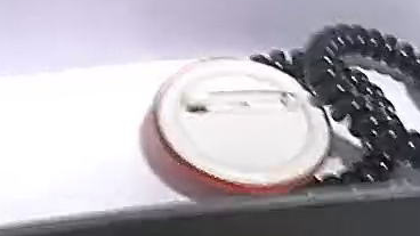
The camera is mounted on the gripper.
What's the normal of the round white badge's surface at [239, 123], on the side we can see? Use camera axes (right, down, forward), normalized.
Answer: (0.14, -0.66, -0.74)
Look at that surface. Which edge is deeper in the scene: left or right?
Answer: Right.
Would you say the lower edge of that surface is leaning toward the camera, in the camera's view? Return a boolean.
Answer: True
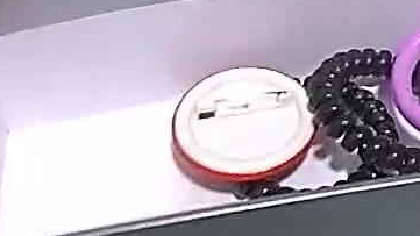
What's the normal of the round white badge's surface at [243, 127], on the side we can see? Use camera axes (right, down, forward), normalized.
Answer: (-0.09, -0.68, -0.72)
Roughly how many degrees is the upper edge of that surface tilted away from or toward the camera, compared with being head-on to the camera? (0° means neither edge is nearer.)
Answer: Away by 43 degrees.
